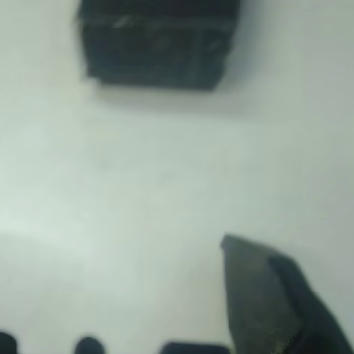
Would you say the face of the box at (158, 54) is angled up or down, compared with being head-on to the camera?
down

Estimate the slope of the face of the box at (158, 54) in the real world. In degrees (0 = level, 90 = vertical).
77 deg

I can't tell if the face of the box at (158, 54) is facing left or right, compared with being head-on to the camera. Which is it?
left

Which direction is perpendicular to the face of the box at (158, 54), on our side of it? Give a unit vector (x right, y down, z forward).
[-0.15, 0.72, -0.67]

